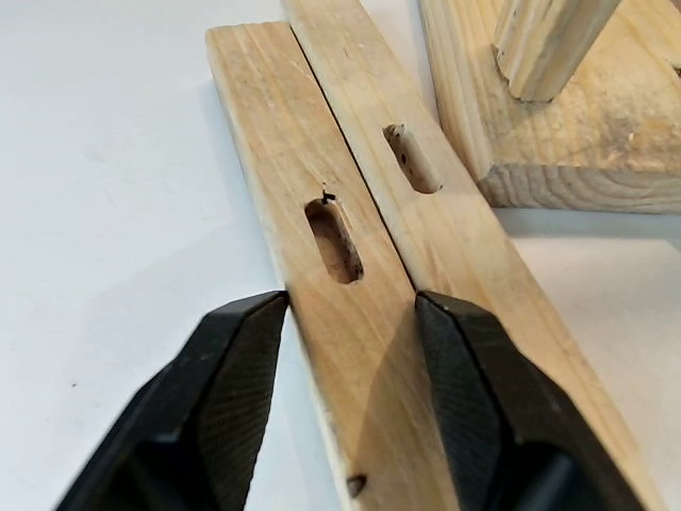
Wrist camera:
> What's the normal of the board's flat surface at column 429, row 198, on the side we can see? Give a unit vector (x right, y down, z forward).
(0.07, -0.43, -0.90)
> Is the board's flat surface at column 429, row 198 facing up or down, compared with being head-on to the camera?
Up.
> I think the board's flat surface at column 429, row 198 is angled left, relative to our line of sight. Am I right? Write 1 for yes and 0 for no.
0
